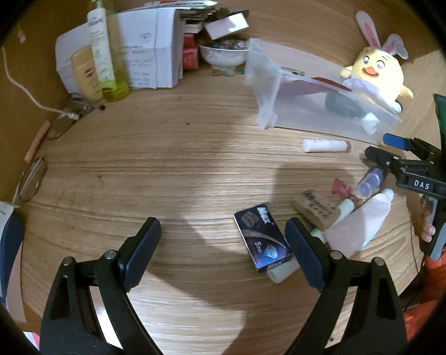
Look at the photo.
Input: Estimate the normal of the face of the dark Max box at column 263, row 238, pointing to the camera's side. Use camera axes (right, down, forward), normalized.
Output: x=-0.07, y=-0.69, z=-0.72
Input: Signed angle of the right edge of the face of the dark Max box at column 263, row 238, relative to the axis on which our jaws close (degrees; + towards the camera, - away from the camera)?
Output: 5
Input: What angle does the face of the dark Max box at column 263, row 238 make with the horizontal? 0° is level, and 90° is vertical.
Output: 14°
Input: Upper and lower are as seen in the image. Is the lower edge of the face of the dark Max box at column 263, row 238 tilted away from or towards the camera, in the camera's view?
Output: Towards
